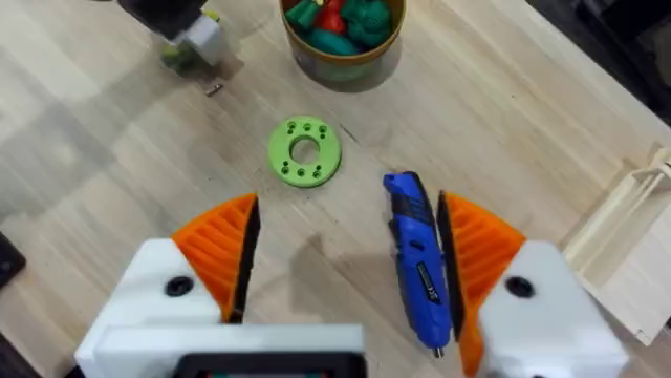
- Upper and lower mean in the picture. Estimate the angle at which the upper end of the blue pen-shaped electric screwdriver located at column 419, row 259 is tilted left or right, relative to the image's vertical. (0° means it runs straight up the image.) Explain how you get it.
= Ends: upper column 404, row 170; lower column 436, row 357
Result: left by 10°
